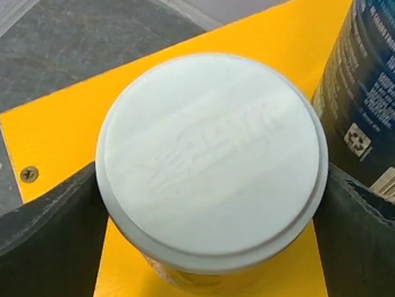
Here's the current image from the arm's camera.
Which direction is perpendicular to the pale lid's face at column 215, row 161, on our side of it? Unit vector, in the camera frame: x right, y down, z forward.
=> x=-0.02, y=-0.39, z=-0.92
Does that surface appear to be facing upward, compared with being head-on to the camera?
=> yes
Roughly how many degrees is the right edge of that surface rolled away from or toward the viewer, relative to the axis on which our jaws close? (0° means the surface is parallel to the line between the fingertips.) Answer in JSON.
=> {"direction": "away", "degrees": 1}
